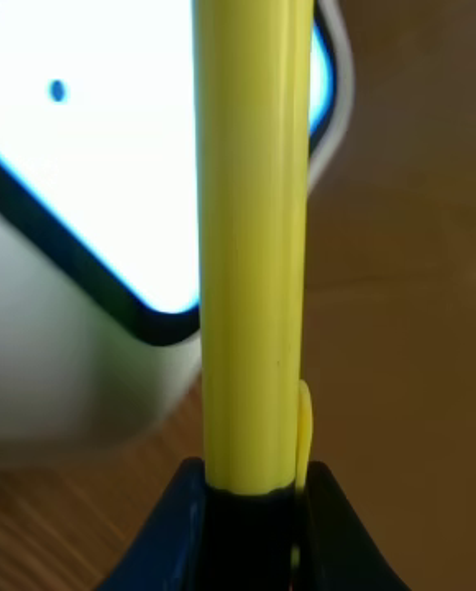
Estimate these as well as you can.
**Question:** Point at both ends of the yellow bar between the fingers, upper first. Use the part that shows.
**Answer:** (x=252, y=0) and (x=253, y=493)

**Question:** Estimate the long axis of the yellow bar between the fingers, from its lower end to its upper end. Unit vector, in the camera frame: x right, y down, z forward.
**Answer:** (-0.01, -0.94, -0.34)

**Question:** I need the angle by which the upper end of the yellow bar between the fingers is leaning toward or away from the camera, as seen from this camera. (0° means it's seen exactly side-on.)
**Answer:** toward the camera by 19 degrees

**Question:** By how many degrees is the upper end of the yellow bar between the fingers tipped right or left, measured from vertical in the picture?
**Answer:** 0 degrees

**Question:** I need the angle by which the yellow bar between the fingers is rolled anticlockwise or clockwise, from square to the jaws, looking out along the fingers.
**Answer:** 0 degrees

